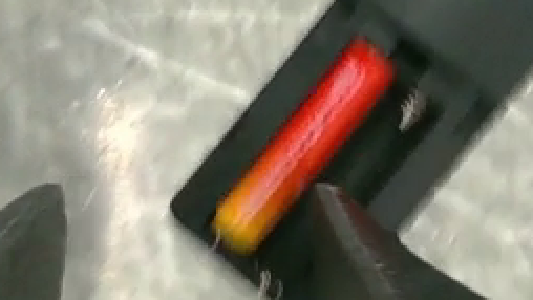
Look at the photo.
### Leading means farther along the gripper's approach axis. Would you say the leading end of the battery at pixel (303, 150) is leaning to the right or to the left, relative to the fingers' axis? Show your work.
Ends: upper (382, 53); lower (224, 245)
Axis, lower to upper (right, down, forward): [0.64, -0.77, -0.01]
Fingers: [-0.03, -0.80, 0.60]
Result: To the right

